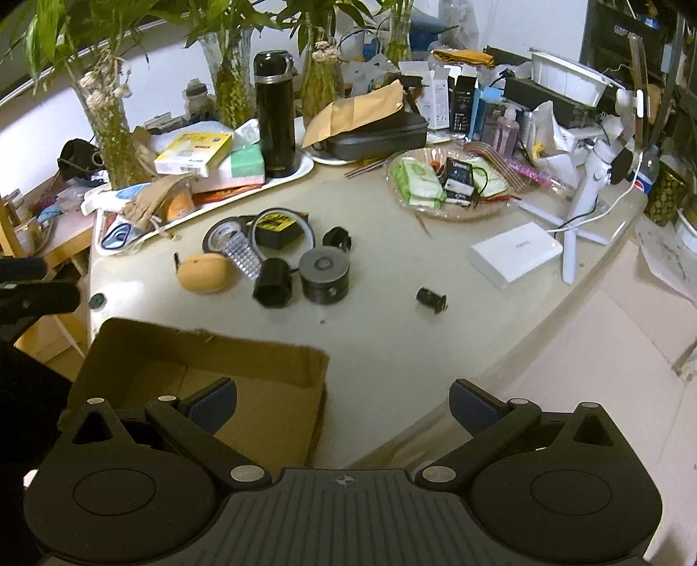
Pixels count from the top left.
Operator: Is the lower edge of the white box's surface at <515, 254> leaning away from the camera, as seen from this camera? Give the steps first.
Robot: Normal (right, down, forward): [0.00, -0.67, -0.74]
Result: no
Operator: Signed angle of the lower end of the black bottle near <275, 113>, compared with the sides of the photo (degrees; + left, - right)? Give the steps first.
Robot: Ends: lower <280, 177>; upper <272, 50>
Result: -4
